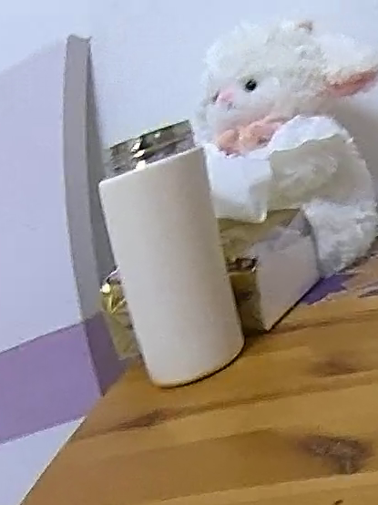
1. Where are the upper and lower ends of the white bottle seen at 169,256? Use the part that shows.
148,132 and 200,379
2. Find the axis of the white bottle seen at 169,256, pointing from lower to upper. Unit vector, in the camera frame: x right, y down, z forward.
[-0.26, -0.94, -0.21]
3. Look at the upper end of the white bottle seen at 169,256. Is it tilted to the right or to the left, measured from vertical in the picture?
left
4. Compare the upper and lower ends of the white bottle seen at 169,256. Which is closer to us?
upper
